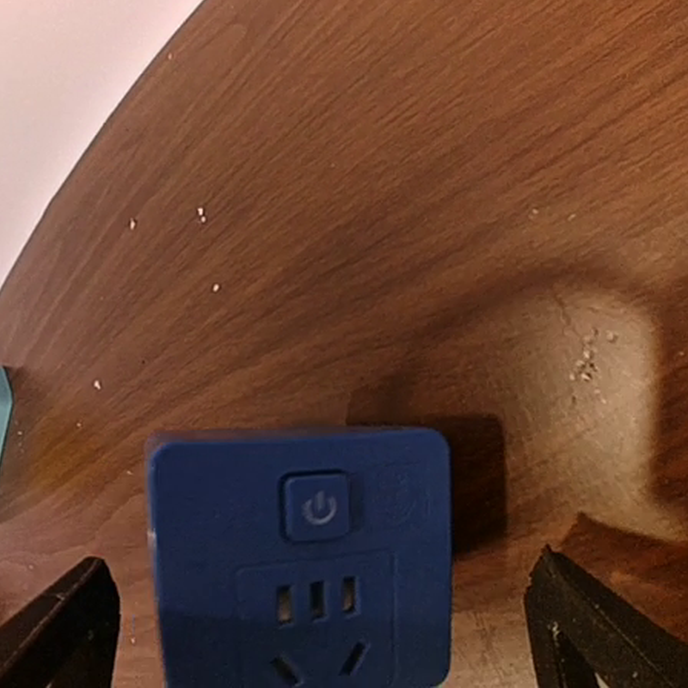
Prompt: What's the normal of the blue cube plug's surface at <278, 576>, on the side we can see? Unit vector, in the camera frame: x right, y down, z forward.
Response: (0.29, -0.18, -0.94)

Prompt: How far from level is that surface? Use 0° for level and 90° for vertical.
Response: 53 degrees

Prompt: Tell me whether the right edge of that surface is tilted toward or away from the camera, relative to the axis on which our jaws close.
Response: Away

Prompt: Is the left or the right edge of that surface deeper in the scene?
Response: Right

